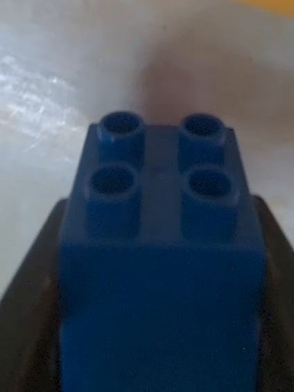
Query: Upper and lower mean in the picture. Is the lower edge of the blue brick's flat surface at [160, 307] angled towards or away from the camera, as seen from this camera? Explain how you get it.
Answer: Normal (right, down, forward): x=-0.01, y=0.61, z=-0.79
Result: Away
